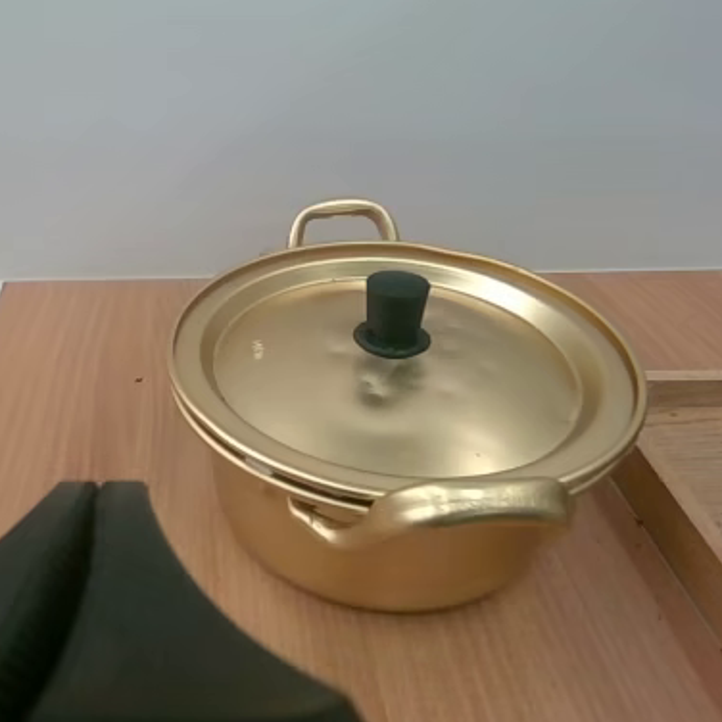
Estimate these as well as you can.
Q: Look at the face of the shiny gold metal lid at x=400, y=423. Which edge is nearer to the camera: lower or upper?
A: lower
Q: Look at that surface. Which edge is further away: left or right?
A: right
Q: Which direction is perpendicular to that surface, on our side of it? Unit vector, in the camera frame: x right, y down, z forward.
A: x=0.10, y=-0.83, z=-0.55
